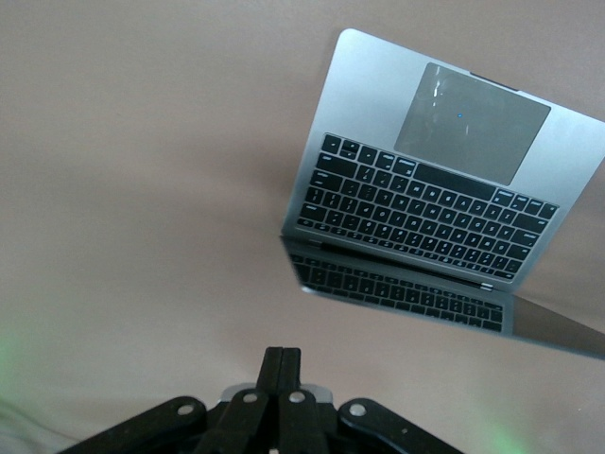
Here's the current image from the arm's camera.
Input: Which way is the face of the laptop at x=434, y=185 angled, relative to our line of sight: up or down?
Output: Down.
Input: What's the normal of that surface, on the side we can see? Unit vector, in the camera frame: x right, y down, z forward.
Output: x=0.05, y=0.42, z=-0.91
